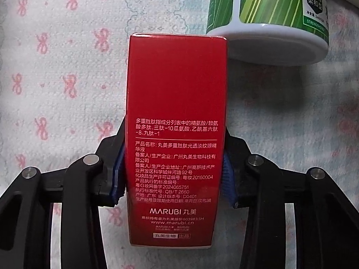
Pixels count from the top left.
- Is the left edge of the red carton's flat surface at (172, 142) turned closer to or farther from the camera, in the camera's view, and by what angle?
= 1 deg closer.
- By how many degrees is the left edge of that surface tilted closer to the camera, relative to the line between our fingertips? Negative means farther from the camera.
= 1
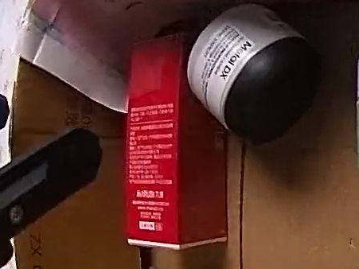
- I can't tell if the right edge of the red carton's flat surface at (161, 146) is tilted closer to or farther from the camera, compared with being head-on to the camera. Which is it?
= Closer.
